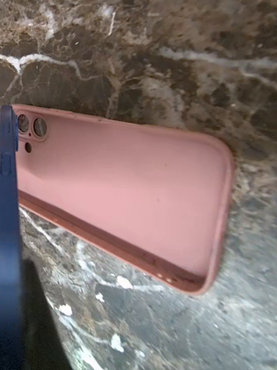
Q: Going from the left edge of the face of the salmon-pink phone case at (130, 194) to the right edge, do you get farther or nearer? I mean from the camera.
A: Nearer
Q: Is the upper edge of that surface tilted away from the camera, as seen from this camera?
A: No
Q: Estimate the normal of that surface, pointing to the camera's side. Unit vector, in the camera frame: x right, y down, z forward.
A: x=-0.40, y=0.23, z=-0.89
